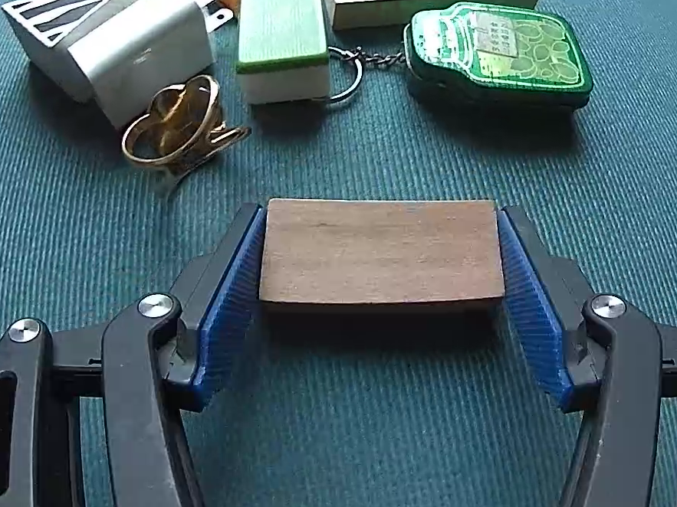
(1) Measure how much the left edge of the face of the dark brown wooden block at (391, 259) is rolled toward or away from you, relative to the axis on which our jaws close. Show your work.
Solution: Normal (right, down, forward): (-0.02, -0.32, -0.95)
Line between the fingertips: (1.00, 0.02, -0.07)
Result: toward me by 3 deg
